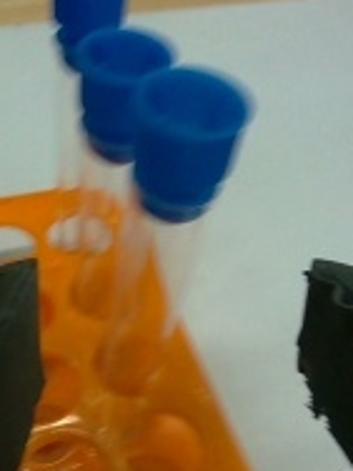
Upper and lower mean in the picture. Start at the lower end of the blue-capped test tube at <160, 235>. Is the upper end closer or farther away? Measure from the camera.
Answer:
Closer
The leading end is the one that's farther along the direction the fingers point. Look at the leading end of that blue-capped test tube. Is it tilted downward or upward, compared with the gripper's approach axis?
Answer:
Down
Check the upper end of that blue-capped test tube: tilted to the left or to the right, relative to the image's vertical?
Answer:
Right
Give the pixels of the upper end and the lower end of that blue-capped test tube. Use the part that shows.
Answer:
<199, 69> and <123, 393>
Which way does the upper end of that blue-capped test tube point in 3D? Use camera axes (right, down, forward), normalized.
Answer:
(0.17, -0.65, -0.74)
